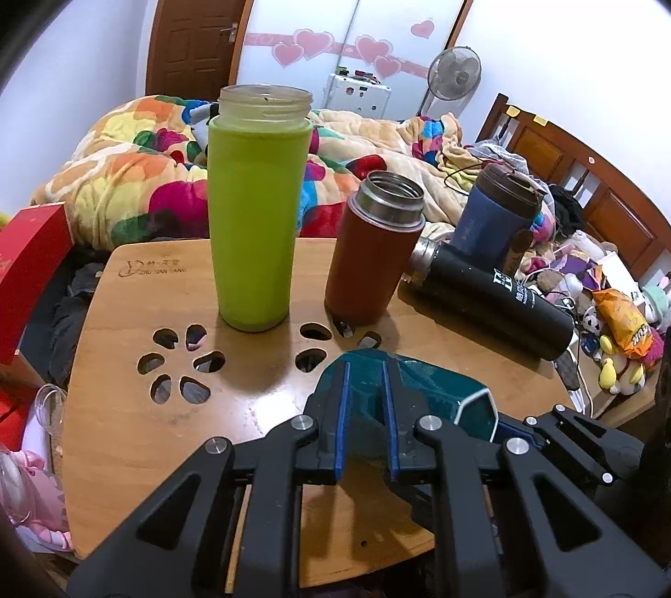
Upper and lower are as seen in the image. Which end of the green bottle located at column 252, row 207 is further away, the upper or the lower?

The lower end

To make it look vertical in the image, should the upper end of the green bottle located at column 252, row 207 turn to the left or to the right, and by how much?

Turn it 4 degrees to the left

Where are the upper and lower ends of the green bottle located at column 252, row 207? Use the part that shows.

column 269, row 84 and column 252, row 332

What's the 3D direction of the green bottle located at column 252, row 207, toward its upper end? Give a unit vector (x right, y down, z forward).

x=0.20, y=-0.68, z=-0.70

